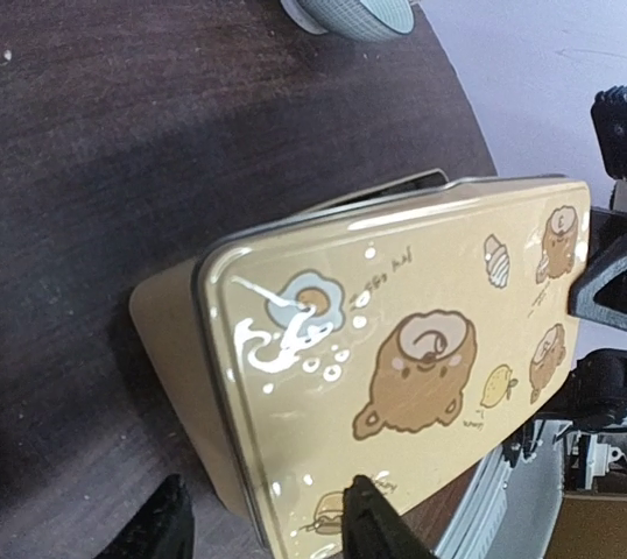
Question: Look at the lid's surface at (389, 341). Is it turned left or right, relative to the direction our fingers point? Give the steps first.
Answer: Normal (right, down, forward): [0.49, 0.17, -0.86]
Fingers: [-0.10, -0.38, 0.92]
Result: right

